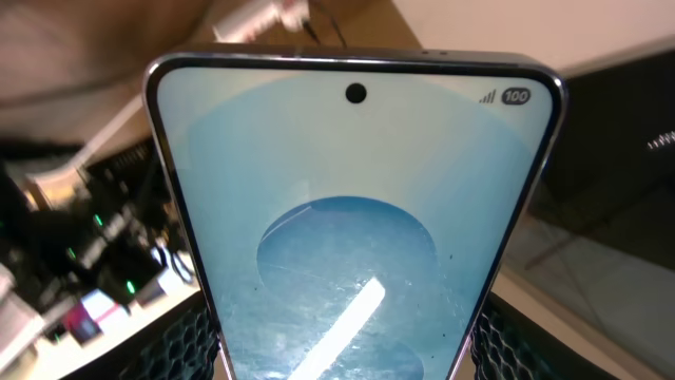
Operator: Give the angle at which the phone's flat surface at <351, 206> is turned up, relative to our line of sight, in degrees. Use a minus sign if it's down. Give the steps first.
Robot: Normal (right, down, forward): (-0.02, 0.54, -0.84)
Result: -35
